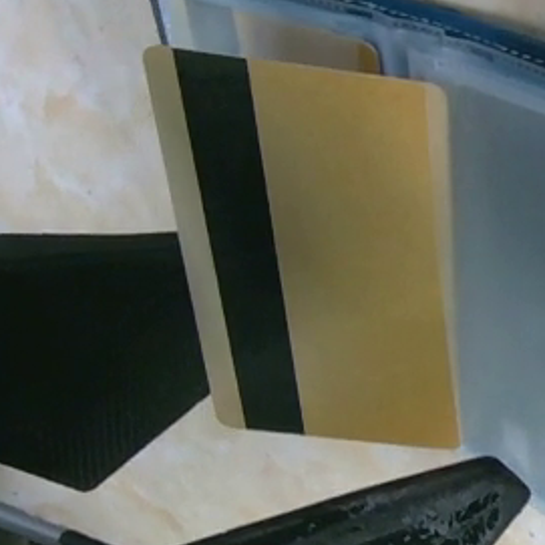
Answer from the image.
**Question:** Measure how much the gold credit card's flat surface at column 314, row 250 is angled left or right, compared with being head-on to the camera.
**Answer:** 29° left.

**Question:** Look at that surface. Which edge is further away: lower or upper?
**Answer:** Lower.

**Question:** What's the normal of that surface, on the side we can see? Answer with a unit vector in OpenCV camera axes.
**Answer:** [-0.48, 0.39, -0.79]

